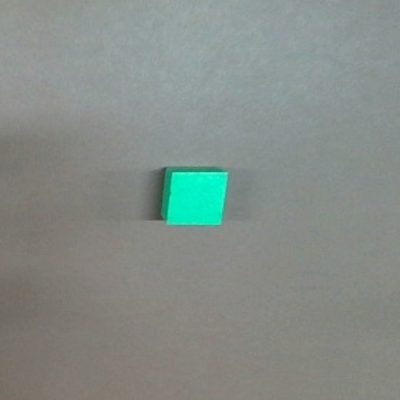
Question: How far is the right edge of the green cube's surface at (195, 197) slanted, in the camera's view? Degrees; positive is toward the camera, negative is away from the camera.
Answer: -4

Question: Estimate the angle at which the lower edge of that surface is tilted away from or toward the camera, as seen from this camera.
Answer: away by 6°

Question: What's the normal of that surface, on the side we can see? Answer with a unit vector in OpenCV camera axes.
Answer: (0.08, 0.11, -0.99)

